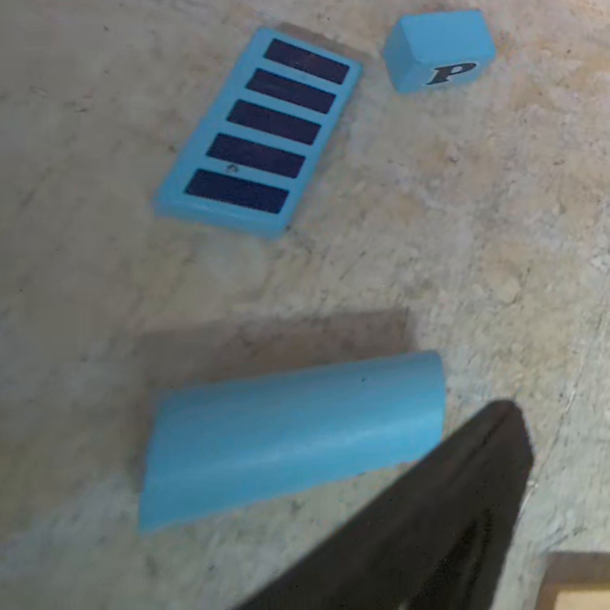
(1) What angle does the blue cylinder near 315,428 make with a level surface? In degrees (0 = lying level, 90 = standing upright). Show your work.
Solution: Ends: right 445,397; left 145,468
Axis, left to right (right, down, forward): (0.99, -0.02, 0.11)
Up: (0.10, -0.13, -0.99)
Result: 0°
